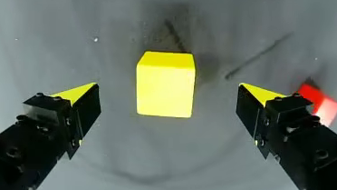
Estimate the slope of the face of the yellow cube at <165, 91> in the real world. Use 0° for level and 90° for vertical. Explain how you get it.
Normal (right, down, forward): (-0.08, 0.39, -0.92)
Up: (-0.07, 0.45, -0.89)
Result: 4 degrees.
